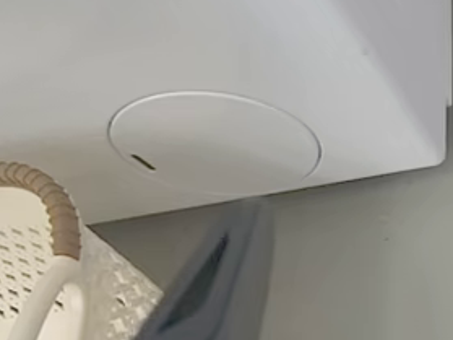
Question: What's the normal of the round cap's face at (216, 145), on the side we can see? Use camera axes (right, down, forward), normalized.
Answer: [-0.12, 0.89, -0.44]

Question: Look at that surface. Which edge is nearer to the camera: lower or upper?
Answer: Upper

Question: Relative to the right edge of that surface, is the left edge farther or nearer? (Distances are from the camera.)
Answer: Farther

